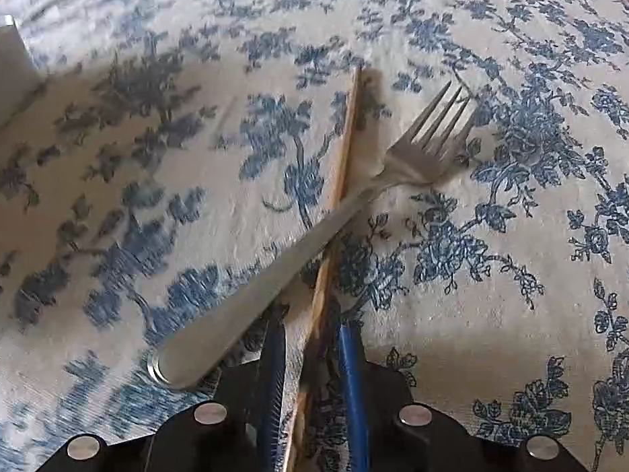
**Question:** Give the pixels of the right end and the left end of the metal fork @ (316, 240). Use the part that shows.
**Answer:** (475, 98) and (156, 381)

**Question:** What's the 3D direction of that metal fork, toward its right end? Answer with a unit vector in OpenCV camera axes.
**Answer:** x=0.68, y=-0.60, z=0.42

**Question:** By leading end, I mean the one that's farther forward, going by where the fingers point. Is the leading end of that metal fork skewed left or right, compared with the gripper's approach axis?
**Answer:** right

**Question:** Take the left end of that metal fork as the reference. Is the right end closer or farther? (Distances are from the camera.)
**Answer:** farther

